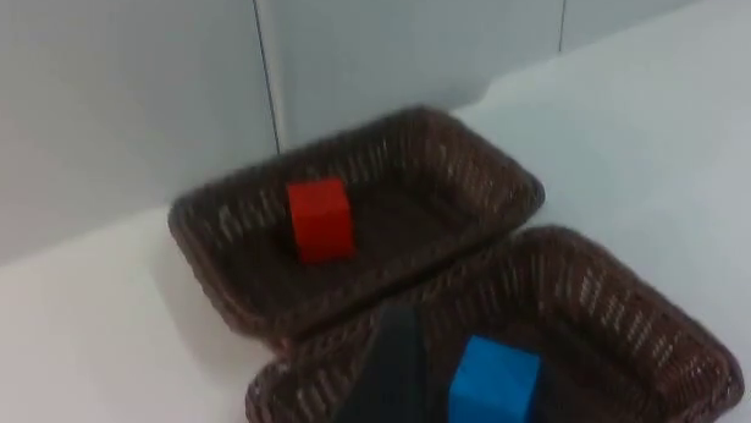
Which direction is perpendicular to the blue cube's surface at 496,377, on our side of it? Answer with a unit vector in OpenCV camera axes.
(-0.05, -0.75, -0.65)
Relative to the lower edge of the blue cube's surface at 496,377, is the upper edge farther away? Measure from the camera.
yes
